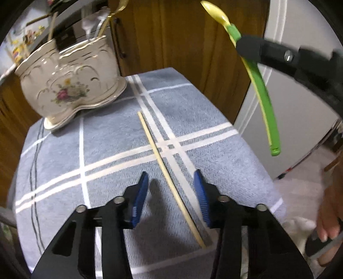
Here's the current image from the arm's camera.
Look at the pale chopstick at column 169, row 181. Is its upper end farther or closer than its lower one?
Farther
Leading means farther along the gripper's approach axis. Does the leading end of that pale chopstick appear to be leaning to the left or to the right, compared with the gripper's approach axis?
Left
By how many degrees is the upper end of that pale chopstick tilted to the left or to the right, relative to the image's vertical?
26 degrees left
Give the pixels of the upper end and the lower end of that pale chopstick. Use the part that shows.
column 138, row 111 and column 204, row 248
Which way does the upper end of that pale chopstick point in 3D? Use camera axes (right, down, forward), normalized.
[-0.41, -0.74, 0.54]
